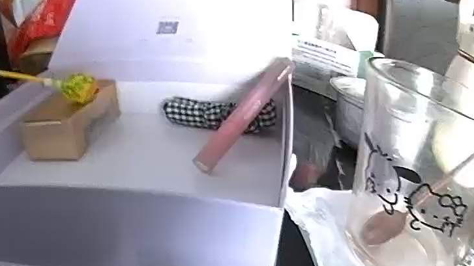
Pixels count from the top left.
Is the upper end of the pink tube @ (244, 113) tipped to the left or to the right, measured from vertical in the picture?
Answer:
right
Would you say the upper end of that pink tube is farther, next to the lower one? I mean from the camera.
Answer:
yes
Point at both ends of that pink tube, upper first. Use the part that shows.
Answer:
(289, 59) and (199, 169)
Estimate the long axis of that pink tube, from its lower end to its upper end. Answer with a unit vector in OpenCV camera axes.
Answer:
(0.52, -0.68, 0.52)
